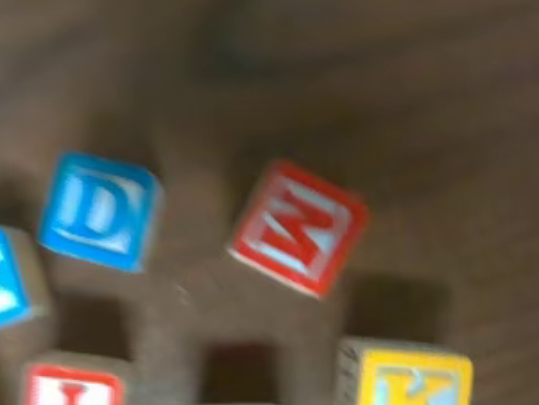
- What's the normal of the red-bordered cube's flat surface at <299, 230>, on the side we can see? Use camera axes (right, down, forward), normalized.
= (0.10, -0.11, -0.99)
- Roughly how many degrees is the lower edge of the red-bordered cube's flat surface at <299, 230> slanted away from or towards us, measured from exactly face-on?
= towards by 4°
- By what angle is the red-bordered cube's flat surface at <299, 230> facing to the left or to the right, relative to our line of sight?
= right by 9°
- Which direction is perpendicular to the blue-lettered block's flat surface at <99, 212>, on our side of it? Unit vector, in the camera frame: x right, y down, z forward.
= (0.10, -0.11, -0.99)
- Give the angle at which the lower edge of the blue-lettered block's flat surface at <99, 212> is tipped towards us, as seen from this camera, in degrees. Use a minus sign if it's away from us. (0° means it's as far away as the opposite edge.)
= 5
